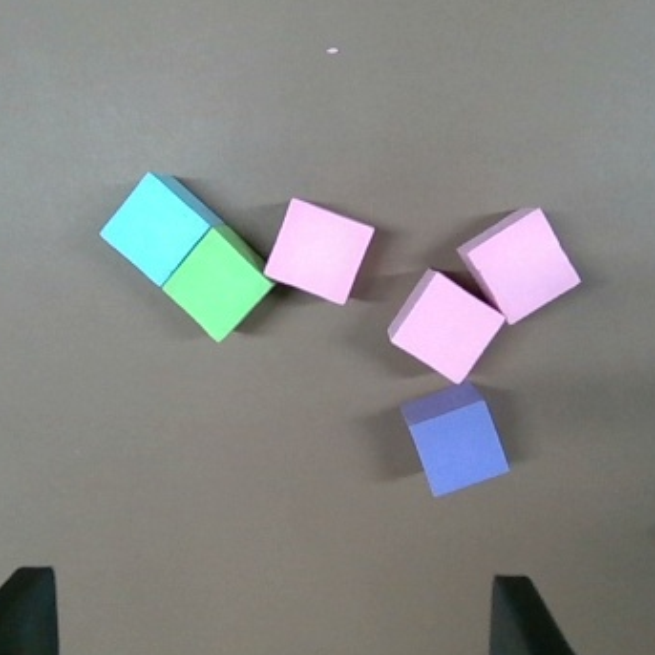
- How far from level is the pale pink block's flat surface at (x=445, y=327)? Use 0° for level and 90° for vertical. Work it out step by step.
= Normal (right, down, forward): x=-0.05, y=0.14, z=-0.99
Up: x=-0.04, y=0.15, z=-0.99
Result: 1 degree
